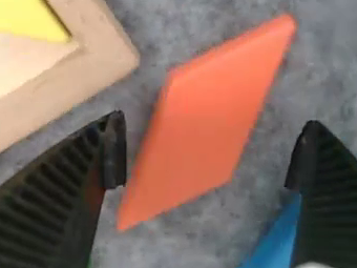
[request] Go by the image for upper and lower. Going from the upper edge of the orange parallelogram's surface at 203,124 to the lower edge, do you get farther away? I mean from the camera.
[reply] Yes.
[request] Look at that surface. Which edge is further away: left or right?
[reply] Right.
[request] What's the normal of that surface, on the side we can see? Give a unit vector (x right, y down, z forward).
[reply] (0.12, 0.53, -0.84)
